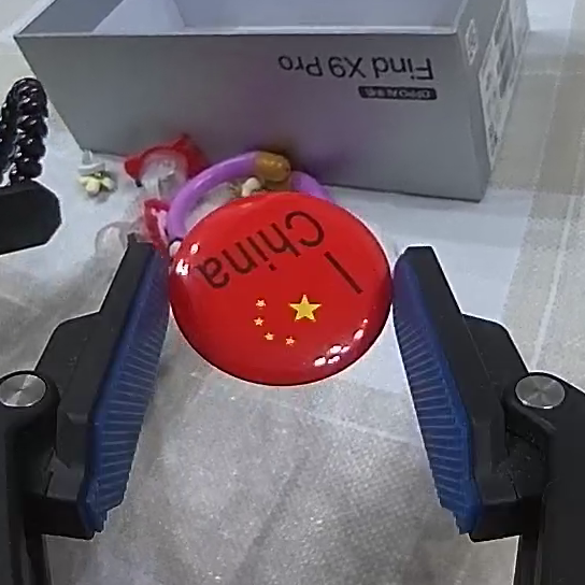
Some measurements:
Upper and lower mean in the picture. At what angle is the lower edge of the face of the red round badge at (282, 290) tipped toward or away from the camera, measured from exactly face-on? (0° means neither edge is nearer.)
23° toward.
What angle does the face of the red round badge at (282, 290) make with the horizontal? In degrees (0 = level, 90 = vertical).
22°.
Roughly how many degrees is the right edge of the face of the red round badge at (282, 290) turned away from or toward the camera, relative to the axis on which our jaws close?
1° away.
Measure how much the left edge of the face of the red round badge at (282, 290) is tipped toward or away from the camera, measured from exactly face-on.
1° toward.
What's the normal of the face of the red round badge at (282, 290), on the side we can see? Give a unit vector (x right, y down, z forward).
[0.03, -0.40, -0.92]
